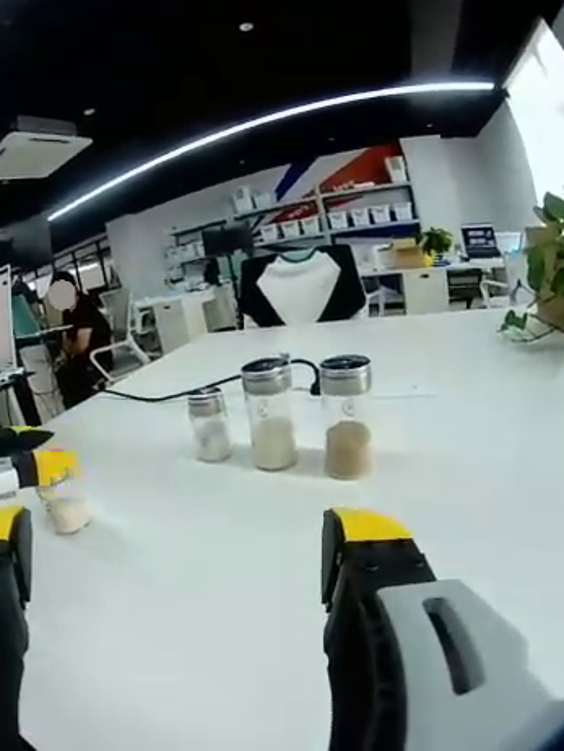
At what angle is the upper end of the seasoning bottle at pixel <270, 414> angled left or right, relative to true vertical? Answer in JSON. {"direction": "right", "degrees": 1}
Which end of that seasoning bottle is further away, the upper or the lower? Lower.
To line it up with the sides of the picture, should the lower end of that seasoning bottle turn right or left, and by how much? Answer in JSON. {"turn": "left", "degrees": 6}
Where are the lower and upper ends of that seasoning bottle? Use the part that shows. <275, 470> and <264, 358>
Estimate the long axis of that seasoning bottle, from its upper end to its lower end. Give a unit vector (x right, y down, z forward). [0.10, 0.94, 0.33]
